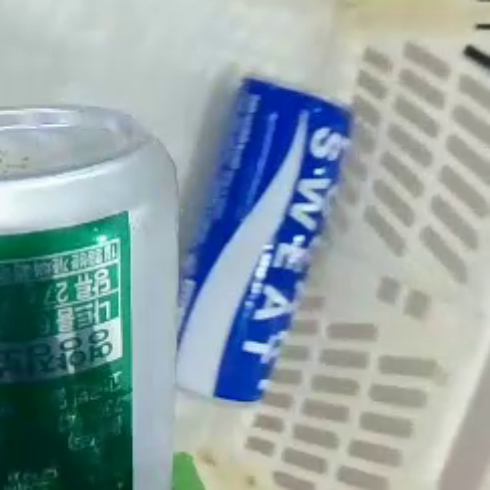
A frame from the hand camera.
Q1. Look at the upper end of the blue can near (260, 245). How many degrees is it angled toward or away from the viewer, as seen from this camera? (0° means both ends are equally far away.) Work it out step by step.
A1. Ends: upper (301, 89); lower (211, 399)
Axis, lower to upper (right, down, forward): (0.28, -0.96, -0.07)
Result: 4 deg toward

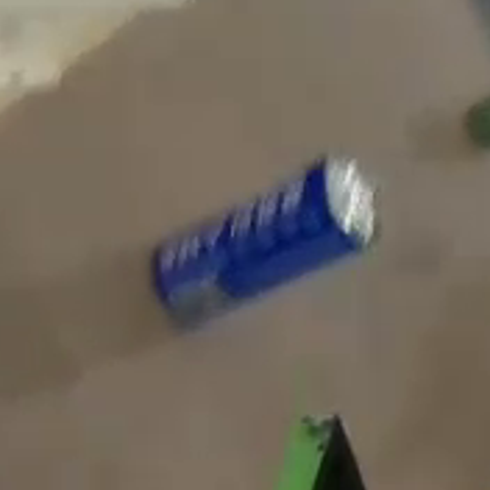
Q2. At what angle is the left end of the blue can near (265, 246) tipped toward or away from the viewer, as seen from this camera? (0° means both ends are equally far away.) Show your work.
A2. Ends: left (156, 294); right (375, 197)
Axis, right to left (right, down, forward): (-0.76, 0.34, 0.55)
Result: 33 deg away

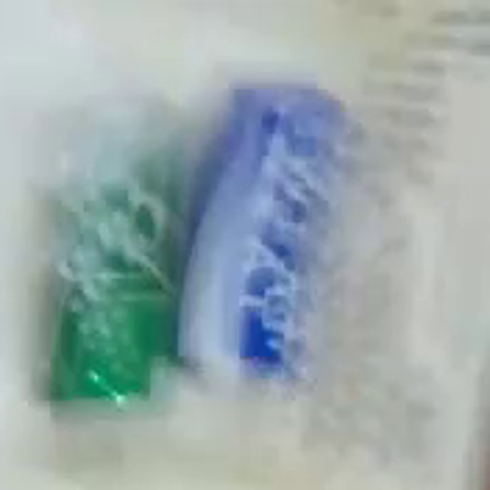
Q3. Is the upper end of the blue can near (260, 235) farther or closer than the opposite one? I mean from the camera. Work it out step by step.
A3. Ends: upper (287, 82); lower (238, 390)
Axis, lower to upper (right, down, forward): (0.13, -0.97, 0.20)
Result: farther

